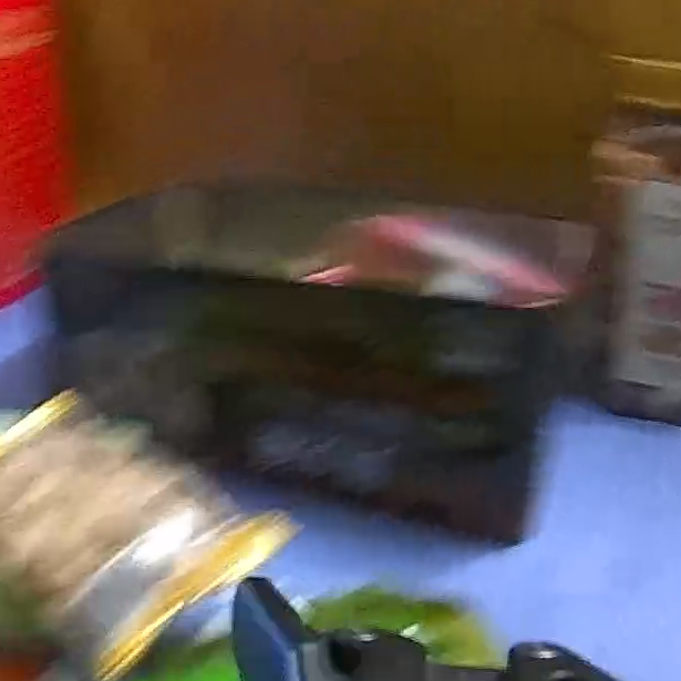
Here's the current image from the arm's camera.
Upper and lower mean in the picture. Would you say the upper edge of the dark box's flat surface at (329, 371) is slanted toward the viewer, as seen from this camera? Yep
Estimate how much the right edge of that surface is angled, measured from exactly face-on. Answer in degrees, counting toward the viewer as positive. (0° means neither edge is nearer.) 23
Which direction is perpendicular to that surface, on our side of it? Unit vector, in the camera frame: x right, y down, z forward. [-0.35, 0.35, -0.87]
